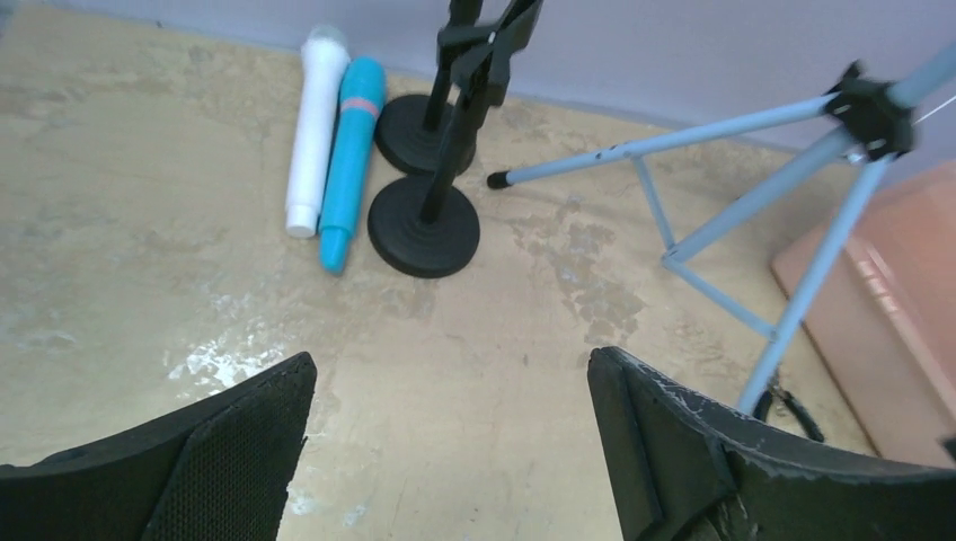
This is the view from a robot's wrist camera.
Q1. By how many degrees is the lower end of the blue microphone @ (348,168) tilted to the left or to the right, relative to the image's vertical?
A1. 10° left

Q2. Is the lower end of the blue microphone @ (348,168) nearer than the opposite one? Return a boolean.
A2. true

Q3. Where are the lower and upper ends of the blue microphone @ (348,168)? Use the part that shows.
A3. (329,273) and (368,57)

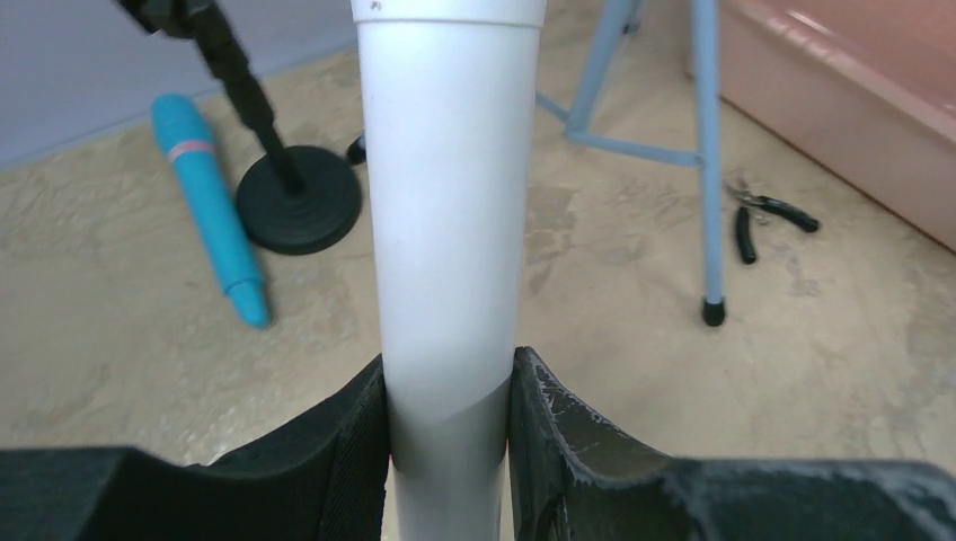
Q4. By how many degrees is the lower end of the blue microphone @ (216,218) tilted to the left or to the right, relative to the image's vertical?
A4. 22° right

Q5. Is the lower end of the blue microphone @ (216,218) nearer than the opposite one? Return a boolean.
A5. true

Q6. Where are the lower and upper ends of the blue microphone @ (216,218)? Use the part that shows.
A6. (260,328) and (167,94)

